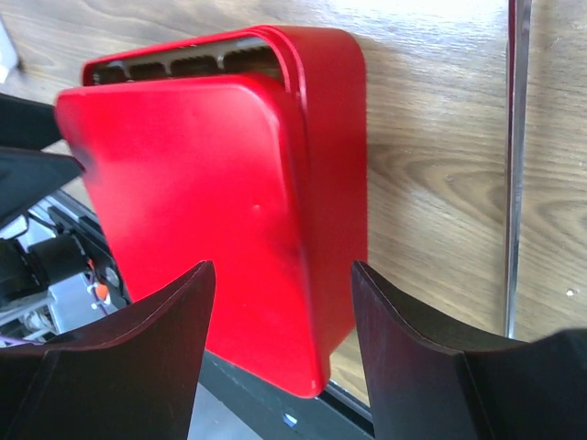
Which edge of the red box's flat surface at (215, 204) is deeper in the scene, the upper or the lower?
The lower edge

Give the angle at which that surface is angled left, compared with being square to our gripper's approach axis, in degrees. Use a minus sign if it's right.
36

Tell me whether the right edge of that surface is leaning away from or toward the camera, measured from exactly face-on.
Toward the camera

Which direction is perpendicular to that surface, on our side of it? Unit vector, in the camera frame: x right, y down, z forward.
x=-0.56, y=0.42, z=-0.71

